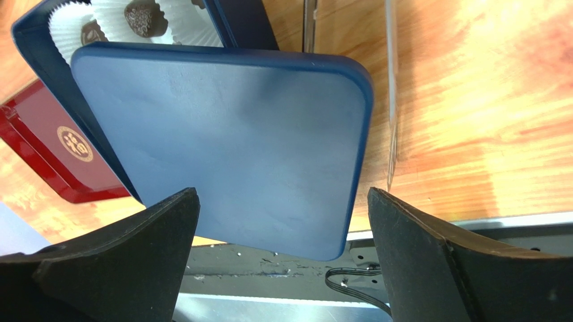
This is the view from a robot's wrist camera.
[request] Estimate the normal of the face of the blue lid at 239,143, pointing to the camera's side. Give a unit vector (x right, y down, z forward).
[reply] (-0.24, 0.66, -0.72)
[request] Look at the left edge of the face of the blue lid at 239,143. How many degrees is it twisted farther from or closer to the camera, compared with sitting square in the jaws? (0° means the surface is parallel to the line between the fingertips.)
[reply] 14 degrees farther
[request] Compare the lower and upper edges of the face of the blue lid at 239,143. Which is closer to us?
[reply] upper
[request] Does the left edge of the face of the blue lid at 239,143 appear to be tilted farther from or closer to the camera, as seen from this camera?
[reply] farther
